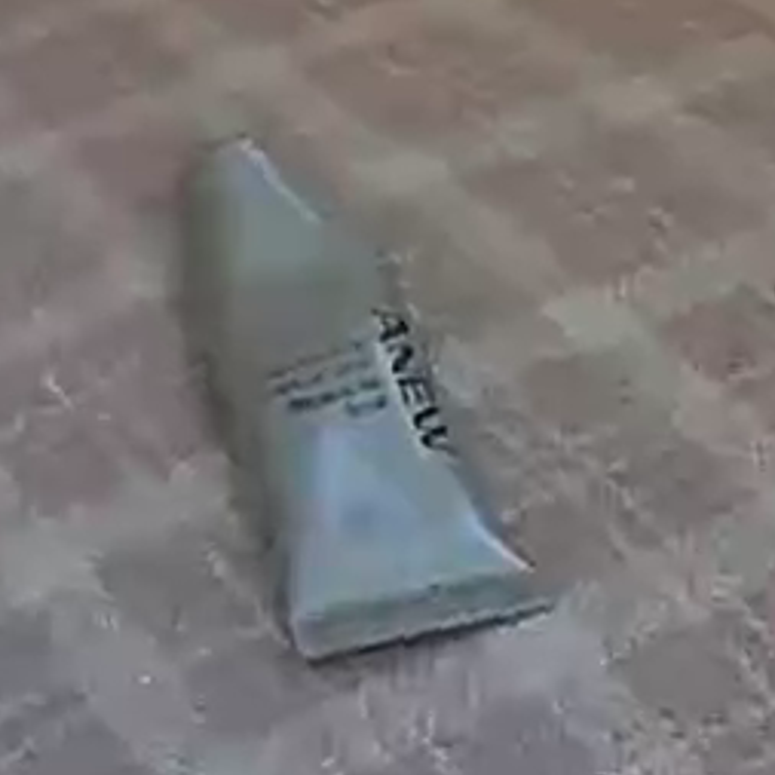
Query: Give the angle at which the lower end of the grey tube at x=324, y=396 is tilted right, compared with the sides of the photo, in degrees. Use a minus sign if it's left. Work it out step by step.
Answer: Ends: lower x=421, y=652; upper x=224, y=144
Result: 21
